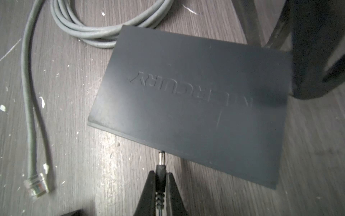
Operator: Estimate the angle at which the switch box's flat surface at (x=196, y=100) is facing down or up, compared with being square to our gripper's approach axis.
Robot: 38 deg up.
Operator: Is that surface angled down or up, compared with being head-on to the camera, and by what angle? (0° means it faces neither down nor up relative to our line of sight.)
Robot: 15 deg up.
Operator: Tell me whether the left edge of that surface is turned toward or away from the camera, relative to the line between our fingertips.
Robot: Away from the camera.
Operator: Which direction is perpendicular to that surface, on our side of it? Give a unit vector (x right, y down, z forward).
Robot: (-0.08, -0.20, -0.98)
